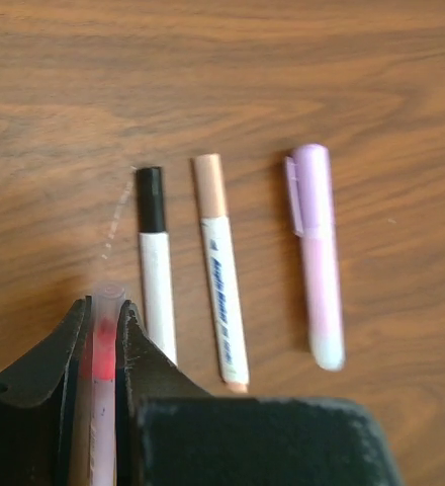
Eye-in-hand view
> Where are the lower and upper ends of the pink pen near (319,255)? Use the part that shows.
(331,370) and (305,145)
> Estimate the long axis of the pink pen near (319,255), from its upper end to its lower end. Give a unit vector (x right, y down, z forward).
[0.15, 0.97, 0.21]
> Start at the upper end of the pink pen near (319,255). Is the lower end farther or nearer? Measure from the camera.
farther
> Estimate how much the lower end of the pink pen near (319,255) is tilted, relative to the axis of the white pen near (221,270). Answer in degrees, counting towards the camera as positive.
-2
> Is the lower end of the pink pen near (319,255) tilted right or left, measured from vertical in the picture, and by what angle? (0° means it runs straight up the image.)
7° right
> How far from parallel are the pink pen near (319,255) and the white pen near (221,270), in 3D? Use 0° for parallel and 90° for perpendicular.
2°
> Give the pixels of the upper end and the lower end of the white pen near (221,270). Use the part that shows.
(205,154) and (237,392)
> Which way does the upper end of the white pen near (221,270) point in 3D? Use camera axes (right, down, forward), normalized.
[-0.13, -0.98, -0.18]
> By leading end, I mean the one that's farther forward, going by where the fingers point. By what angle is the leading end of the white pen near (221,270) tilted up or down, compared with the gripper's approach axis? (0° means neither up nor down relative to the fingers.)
50° up
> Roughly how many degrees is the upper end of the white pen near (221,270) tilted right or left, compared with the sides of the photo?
8° left
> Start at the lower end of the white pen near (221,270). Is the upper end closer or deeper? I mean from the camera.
closer
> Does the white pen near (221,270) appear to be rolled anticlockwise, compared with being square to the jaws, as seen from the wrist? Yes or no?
yes
